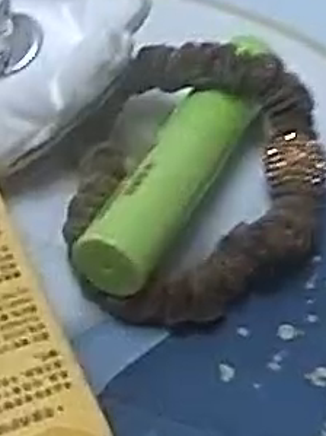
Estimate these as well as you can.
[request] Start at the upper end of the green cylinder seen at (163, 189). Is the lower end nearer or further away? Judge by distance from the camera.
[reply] Nearer.
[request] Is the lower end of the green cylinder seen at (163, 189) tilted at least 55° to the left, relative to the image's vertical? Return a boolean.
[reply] False
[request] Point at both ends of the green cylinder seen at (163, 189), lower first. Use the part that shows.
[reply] (94, 290) and (232, 87)
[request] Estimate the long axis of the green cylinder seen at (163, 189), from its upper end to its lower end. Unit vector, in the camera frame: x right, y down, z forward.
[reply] x=-0.44, y=0.67, z=-0.59
